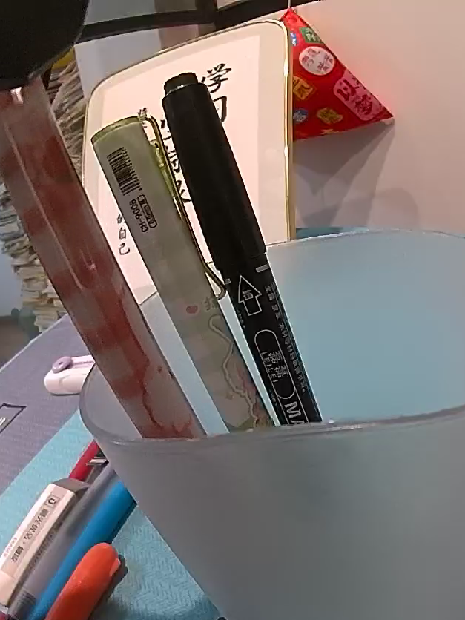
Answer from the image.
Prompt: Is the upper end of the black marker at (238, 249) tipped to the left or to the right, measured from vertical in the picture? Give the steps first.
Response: Ends: upper (180, 74); lower (302, 428)
Result: Left

